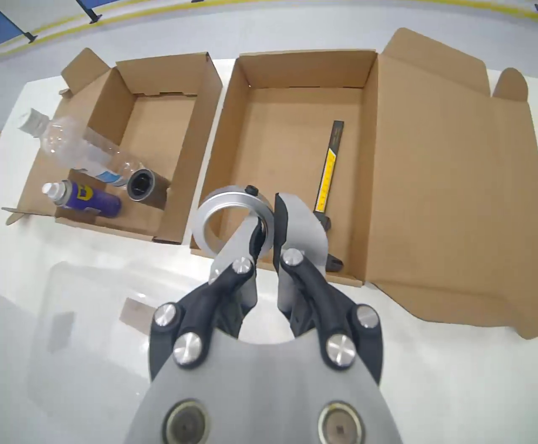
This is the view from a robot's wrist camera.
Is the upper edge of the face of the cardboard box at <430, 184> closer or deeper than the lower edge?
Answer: deeper
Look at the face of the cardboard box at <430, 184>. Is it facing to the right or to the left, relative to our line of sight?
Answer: to the right
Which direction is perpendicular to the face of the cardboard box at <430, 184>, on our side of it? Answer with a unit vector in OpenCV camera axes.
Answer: x=0.08, y=-0.14, z=-0.99
